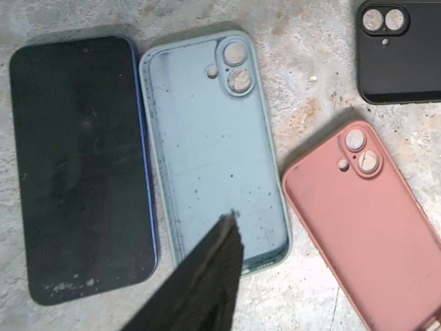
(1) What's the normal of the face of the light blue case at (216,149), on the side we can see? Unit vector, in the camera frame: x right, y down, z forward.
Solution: x=-0.18, y=0.22, z=-0.96
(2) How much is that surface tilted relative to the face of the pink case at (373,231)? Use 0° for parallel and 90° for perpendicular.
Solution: 2°.
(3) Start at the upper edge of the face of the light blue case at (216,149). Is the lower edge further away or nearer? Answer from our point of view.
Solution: Further away.
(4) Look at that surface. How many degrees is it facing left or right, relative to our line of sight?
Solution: Left by 11°.
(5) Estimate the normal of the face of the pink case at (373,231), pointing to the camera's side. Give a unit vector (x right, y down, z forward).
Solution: x=-0.15, y=0.22, z=-0.96
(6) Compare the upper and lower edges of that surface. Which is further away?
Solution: Lower.
